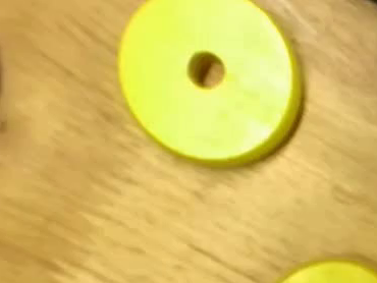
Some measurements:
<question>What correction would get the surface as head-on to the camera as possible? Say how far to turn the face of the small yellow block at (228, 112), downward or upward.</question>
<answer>Turn it 8° down.</answer>
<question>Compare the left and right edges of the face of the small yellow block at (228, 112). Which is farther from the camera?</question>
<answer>Left.</answer>
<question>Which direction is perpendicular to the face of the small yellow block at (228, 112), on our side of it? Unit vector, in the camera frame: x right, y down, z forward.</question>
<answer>(-0.24, -0.09, -0.97)</answer>
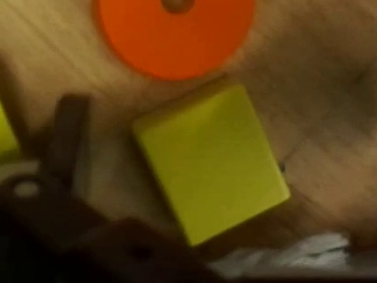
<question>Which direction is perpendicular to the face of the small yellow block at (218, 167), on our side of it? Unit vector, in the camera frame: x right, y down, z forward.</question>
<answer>(0.08, 0.22, -0.97)</answer>
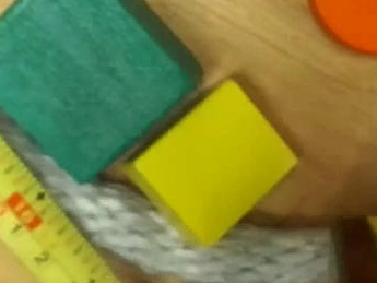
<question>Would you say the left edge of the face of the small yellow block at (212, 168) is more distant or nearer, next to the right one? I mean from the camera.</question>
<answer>Nearer.</answer>
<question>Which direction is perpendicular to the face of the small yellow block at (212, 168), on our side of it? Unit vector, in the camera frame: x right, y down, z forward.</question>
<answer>(0.28, 0.05, -0.96)</answer>
